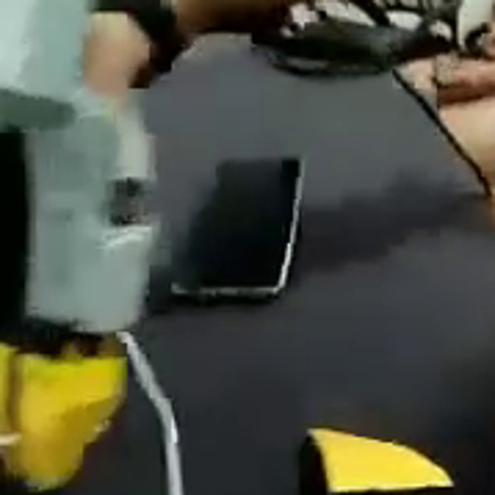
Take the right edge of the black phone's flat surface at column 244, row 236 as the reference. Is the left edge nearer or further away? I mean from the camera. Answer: further away
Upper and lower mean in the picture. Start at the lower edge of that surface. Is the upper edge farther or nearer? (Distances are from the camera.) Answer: farther
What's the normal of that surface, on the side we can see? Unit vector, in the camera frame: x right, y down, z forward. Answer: x=-0.16, y=-0.80, z=-0.58
